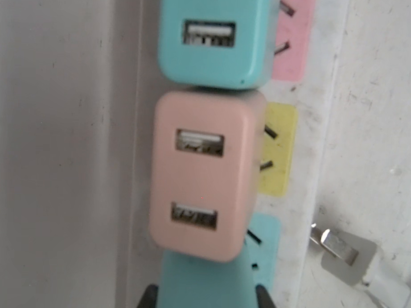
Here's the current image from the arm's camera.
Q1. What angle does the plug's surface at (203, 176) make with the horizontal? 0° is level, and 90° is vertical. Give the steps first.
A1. Normal (right, down, forward): [-0.24, 0.22, -0.95]
Up: [-0.24, 0.25, -0.94]
Result: 2°

